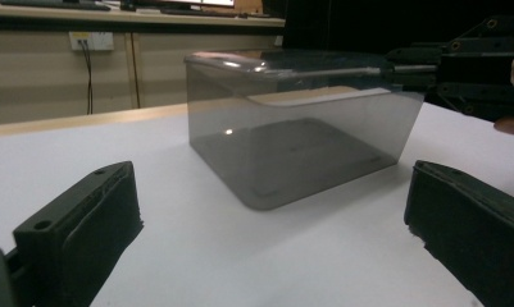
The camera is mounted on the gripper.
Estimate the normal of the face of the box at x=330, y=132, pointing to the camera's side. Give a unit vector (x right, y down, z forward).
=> (0.54, 0.44, -0.72)
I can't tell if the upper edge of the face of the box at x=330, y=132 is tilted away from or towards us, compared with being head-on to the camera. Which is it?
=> towards
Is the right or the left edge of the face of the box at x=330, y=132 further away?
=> right
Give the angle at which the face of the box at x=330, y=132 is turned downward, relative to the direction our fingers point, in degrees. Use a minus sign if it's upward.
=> 13
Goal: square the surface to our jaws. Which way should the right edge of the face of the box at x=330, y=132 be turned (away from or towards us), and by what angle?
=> turn it towards us by 30°
